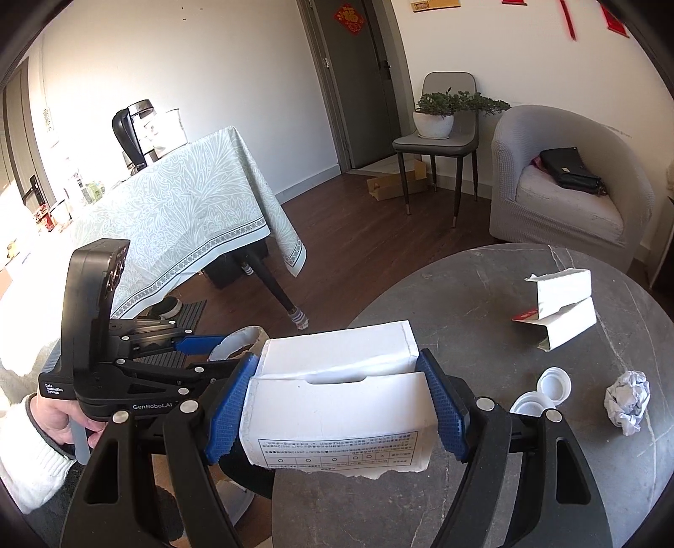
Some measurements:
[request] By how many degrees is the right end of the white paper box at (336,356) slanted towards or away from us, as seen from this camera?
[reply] 3 degrees towards
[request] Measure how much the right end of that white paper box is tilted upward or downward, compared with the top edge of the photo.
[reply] 7 degrees up
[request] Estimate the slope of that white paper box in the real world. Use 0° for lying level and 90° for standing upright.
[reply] 6 degrees
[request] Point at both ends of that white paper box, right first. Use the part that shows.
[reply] (417,344) and (254,363)
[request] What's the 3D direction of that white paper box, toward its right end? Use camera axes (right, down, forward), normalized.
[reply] [0.99, -0.13, -0.01]
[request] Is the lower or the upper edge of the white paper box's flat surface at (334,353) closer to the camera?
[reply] Lower
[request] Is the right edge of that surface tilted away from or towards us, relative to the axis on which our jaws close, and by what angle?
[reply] 8 degrees towards
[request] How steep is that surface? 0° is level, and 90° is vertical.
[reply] 10 degrees
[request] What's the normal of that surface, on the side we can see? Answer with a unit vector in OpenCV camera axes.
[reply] [-0.13, -0.86, -0.50]
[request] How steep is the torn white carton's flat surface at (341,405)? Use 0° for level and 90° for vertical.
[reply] 9 degrees
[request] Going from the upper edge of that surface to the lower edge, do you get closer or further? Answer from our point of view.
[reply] Closer
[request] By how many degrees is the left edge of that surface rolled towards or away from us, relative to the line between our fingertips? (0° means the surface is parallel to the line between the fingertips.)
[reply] 5 degrees away
